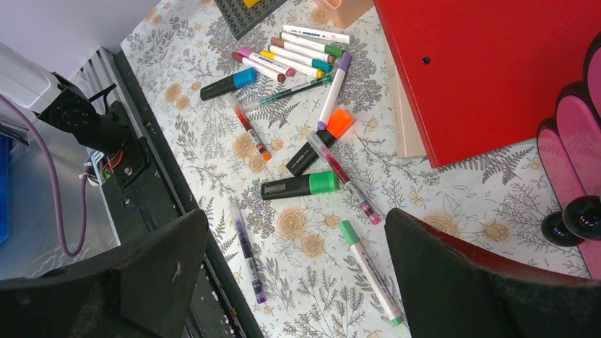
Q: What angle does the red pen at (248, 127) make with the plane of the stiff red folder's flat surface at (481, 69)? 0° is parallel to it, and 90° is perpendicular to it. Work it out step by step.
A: Ends: upper (228, 93); lower (268, 160)
Axis, lower to upper (right, down, forward): (-0.48, -0.72, 0.50)
Other normal: (-0.19, -0.01, -0.98)
Result: 24°
